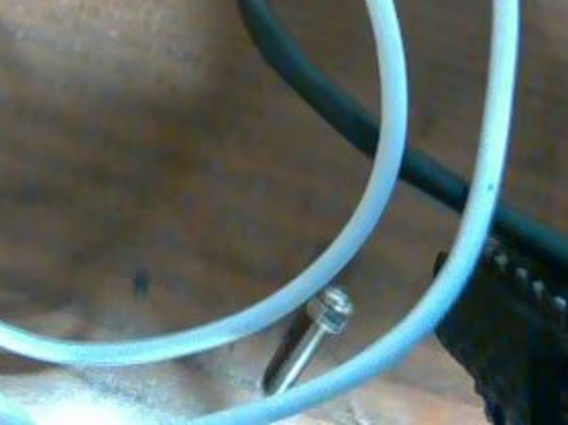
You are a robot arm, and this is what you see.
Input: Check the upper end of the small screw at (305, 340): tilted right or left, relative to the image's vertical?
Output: right
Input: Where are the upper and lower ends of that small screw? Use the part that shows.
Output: (342, 290) and (266, 392)
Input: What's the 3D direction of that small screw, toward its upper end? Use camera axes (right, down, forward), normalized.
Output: x=0.61, y=-0.79, z=-0.01
